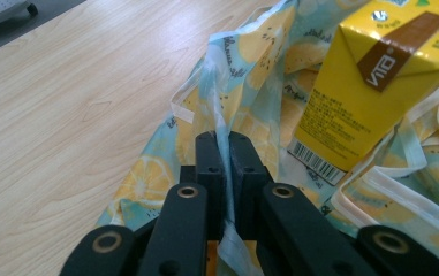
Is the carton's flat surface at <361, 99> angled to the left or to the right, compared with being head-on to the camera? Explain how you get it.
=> Normal (right, down, forward): (-0.70, 0.61, -0.38)
Result: left
